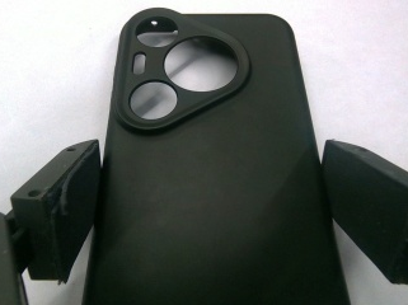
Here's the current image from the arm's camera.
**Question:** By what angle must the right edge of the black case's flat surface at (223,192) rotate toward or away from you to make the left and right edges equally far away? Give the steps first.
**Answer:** Normal (right, down, forward): [0.07, -0.37, -0.93]
Result: Turn it 8° toward me

